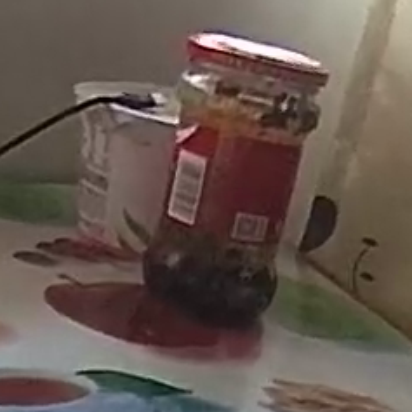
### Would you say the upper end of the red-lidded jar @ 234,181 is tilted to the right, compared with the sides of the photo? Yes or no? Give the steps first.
Ends: upper 259,42; lower 207,321
Result: yes

